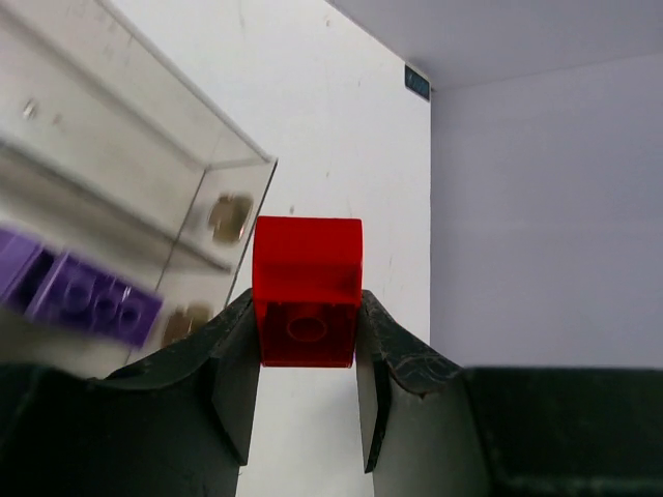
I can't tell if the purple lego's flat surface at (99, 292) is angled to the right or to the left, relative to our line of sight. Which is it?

Right.

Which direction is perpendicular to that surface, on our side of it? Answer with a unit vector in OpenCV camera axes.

(0.89, 0.13, -0.44)

